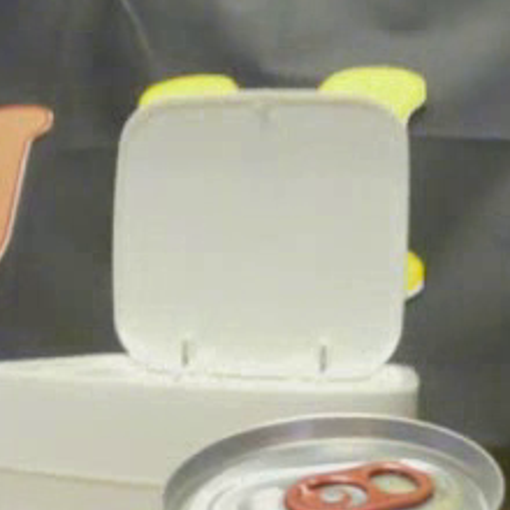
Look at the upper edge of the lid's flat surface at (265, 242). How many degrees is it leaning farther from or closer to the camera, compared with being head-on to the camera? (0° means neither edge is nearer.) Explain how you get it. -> Normal (right, down, forward): (-0.19, -0.05, -0.98)
Result: 4 deg farther
